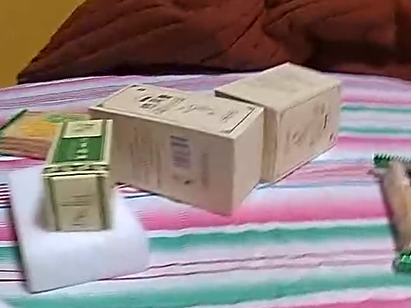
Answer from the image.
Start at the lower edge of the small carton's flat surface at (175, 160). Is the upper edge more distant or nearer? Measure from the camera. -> nearer
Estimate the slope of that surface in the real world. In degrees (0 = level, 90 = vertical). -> 89 deg
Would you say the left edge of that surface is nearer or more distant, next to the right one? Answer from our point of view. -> more distant
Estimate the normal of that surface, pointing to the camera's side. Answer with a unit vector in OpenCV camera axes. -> [-0.43, 0.39, -0.81]
